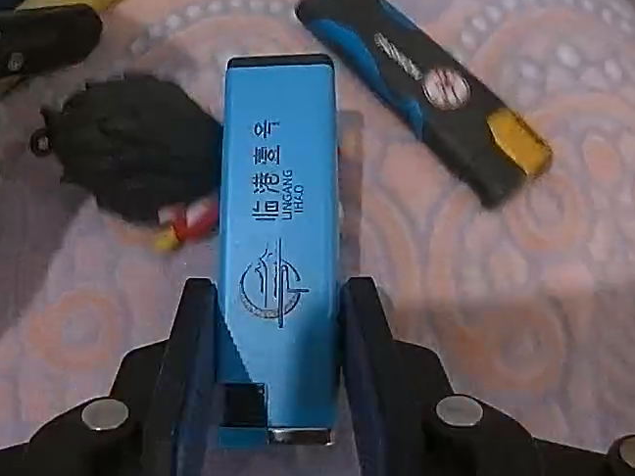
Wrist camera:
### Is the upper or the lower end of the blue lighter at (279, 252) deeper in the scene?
Upper

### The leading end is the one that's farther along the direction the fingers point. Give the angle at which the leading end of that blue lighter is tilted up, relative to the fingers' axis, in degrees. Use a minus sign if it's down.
53

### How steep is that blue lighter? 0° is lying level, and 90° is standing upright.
11°

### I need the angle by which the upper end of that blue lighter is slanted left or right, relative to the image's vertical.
1° left

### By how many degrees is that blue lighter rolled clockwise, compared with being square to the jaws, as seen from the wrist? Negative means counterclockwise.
-1

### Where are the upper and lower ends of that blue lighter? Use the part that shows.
(275, 55) and (281, 447)

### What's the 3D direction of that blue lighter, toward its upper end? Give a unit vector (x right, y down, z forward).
x=-0.04, y=-0.97, z=0.22

